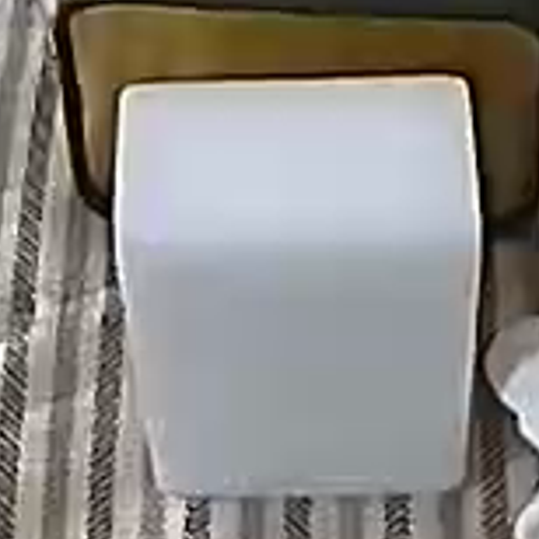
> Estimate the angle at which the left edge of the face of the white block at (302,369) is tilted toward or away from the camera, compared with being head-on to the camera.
3° toward
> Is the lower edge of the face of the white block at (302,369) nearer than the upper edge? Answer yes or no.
no
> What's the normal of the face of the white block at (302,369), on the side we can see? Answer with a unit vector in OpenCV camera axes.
[0.01, 0.83, -0.55]
